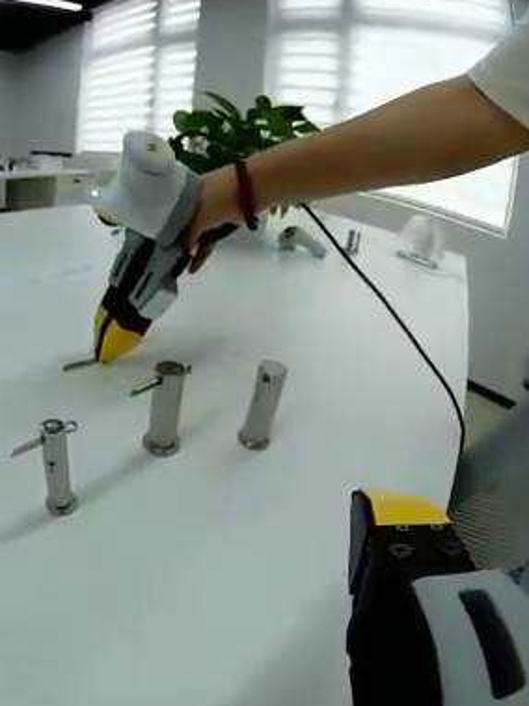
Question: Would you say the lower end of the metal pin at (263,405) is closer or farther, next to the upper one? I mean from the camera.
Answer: farther

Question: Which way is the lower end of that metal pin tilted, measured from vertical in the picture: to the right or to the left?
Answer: left

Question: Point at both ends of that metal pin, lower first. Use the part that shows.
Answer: (250,449) and (275,361)

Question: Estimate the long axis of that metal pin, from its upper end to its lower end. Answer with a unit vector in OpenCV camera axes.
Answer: (-0.21, 0.87, 0.44)

